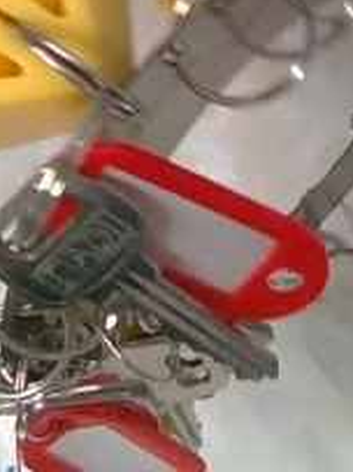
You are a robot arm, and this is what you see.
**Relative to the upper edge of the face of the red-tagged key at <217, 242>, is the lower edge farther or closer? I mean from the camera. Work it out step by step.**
Normal (right, down, forward): x=-0.05, y=0.67, z=-0.74
Result: Farther

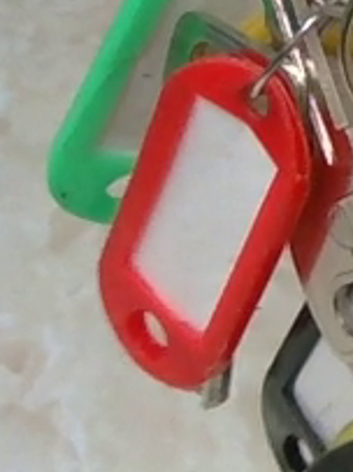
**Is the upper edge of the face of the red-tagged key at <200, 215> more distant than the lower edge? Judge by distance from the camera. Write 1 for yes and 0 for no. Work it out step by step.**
Normal (right, down, forward): x=-0.72, y=0.33, z=-0.62
Result: 0

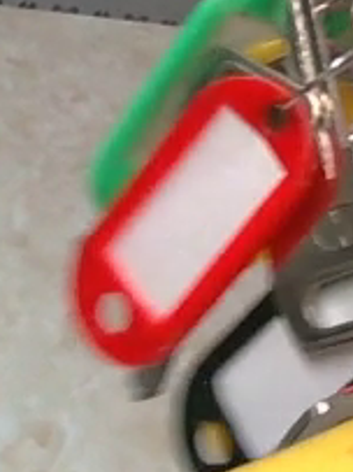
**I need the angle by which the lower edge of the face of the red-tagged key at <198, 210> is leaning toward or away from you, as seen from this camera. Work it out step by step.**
Normal (right, down, forward): x=-0.54, y=0.04, z=-0.84
Result: 1° away

